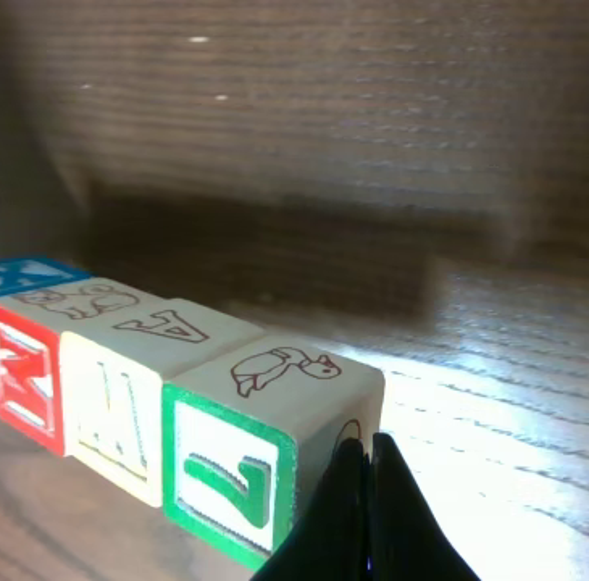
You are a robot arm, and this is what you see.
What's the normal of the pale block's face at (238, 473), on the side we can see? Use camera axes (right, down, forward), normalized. (-0.52, 0.21, -0.83)
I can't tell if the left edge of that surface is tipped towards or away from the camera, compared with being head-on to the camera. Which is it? Away from the camera.
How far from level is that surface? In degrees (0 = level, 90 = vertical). 6°.
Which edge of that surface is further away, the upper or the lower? The lower edge.
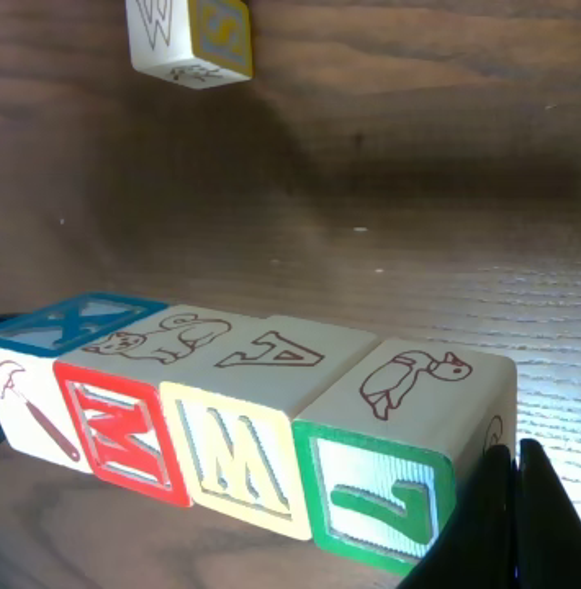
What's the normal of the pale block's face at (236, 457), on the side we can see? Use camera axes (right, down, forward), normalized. (-0.64, 0.29, -0.71)
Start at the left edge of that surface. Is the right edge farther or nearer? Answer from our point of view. Nearer.
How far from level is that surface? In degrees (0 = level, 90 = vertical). 12°.
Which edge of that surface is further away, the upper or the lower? The lower edge.
